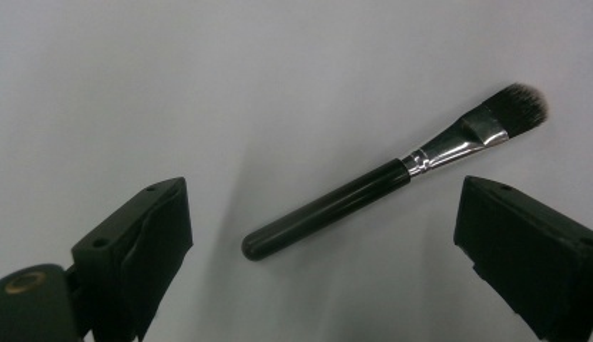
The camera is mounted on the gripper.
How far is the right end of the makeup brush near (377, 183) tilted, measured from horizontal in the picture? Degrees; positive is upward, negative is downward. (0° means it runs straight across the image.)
27
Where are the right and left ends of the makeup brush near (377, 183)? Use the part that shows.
(545, 98) and (242, 250)
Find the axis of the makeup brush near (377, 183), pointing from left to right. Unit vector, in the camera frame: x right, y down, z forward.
x=0.89, y=-0.44, z=0.05
